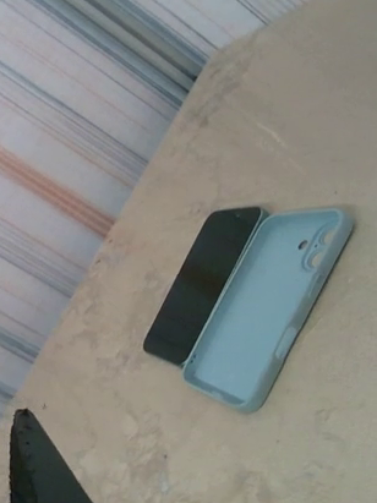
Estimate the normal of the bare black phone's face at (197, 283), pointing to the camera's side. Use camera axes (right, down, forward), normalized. (-0.71, -0.49, -0.50)
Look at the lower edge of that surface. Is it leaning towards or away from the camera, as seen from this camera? Towards
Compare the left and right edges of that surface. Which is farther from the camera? Left
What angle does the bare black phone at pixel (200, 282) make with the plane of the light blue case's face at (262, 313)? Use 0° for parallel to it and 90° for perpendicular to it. 0°
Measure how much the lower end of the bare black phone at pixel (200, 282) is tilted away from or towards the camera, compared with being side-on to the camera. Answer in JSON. {"direction": "towards", "degrees": 12}
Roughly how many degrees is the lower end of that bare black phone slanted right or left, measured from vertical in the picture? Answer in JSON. {"direction": "left", "degrees": 28}
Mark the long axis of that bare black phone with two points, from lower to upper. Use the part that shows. (159, 359) and (243, 201)
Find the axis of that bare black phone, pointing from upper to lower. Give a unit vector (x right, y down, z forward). (-0.43, 0.87, -0.24)
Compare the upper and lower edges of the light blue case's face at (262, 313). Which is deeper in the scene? Upper
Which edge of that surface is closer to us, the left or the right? Right
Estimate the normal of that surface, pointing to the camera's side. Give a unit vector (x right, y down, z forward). (-0.71, -0.50, -0.50)
